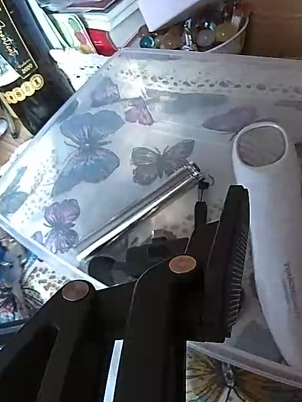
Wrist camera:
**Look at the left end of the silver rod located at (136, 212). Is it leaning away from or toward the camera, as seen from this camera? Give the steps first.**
Ends: left (74, 256); right (199, 168)
Axis, right to left (right, down, forward): (-0.81, 0.57, 0.16)
Result: away from the camera

